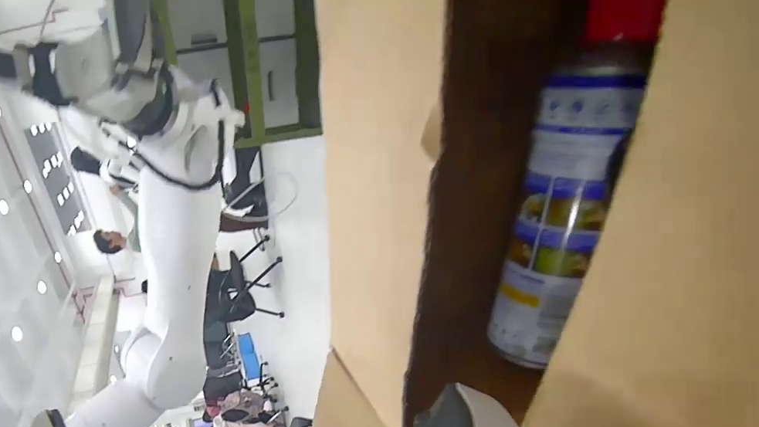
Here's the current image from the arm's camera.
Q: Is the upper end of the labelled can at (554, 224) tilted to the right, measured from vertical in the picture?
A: Yes
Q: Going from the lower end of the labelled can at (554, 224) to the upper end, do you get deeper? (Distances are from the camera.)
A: No
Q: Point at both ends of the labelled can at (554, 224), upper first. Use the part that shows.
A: (593, 52) and (512, 363)
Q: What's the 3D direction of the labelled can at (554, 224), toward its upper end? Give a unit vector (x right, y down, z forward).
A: (-0.05, -0.94, -0.34)
